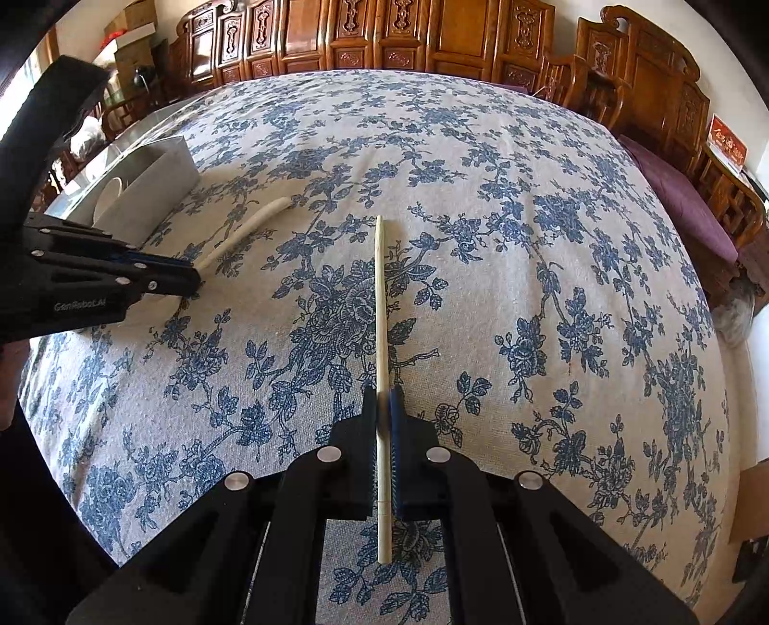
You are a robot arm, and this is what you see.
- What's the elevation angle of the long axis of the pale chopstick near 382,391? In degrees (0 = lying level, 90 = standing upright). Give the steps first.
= Ends: upper 378,216; lower 387,563
Axis, lower to upper (right, down, forward): x=-0.03, y=-0.81, z=0.58
Up: x=0.00, y=-0.53, z=-0.85
Result: 4°
